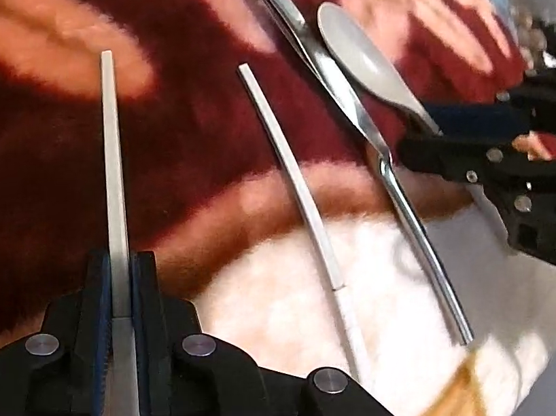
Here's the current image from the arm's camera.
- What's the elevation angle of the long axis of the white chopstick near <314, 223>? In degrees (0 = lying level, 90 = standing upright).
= 1°
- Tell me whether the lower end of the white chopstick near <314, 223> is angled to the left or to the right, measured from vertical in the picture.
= Right
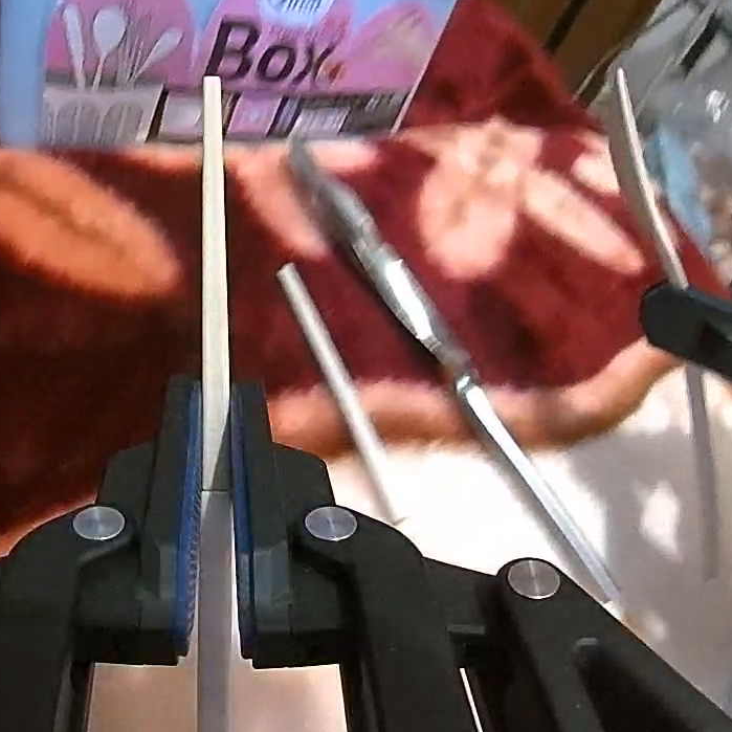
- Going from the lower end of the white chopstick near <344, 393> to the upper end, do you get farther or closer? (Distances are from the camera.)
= Farther
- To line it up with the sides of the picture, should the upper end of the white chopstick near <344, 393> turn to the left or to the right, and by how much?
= Turn it 25° right
